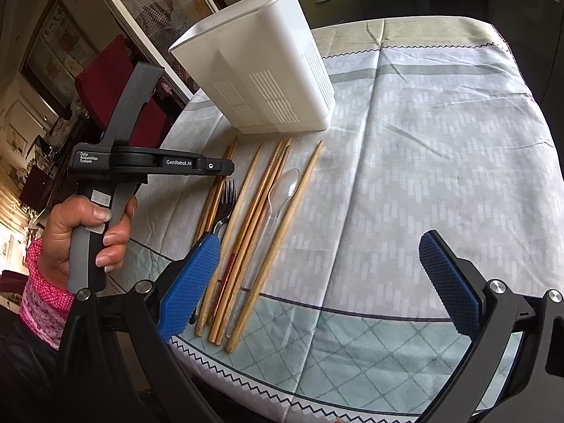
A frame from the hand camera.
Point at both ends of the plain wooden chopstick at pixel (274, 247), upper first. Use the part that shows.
(322, 141) and (228, 352)
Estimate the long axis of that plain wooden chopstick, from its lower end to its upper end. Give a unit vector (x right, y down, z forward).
x=0.41, y=-0.89, z=0.20
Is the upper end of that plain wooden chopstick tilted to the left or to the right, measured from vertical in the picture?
to the right
